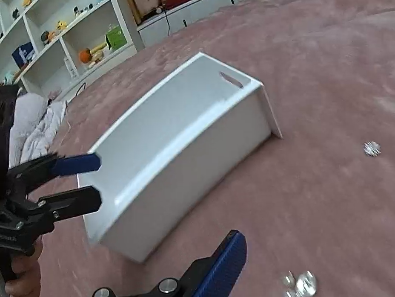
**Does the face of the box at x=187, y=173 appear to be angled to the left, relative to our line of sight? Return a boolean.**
false

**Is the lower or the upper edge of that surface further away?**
the lower edge

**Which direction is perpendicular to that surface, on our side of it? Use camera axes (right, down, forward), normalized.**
x=0.50, y=0.52, z=-0.70

